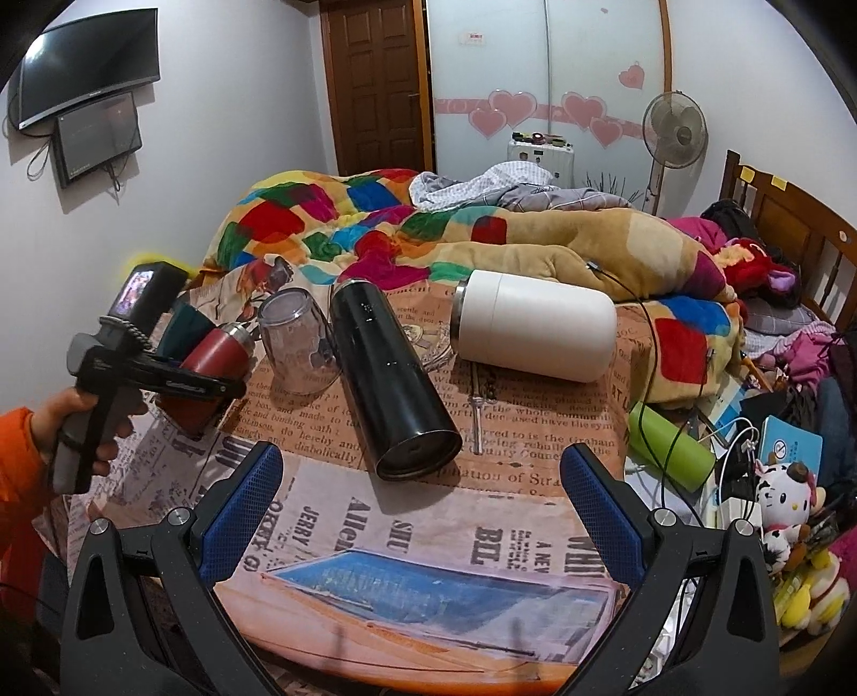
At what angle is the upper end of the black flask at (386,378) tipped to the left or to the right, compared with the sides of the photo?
21° left
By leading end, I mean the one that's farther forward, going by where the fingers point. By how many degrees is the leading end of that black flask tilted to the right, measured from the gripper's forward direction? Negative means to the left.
-23
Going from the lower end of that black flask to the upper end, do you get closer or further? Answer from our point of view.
further
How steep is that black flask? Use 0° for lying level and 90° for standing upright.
1°
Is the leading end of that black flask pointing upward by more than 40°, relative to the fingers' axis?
no
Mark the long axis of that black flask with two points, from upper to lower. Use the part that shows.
(349,280) and (425,476)
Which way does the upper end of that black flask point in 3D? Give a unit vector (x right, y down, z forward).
(-0.36, -0.65, 0.67)
